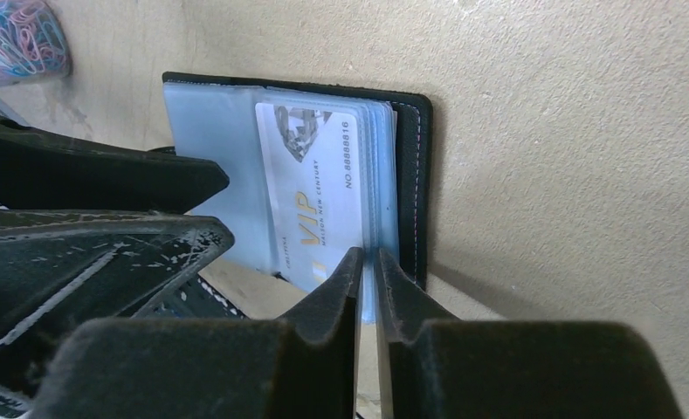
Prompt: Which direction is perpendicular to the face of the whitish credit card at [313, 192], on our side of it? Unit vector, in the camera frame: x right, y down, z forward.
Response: (-0.64, 0.36, -0.68)

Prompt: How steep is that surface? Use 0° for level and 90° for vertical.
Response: 2°

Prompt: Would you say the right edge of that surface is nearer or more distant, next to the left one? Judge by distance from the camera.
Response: nearer

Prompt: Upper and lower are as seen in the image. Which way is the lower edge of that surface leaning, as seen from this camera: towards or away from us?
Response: away

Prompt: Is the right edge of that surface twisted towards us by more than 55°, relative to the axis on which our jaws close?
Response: no

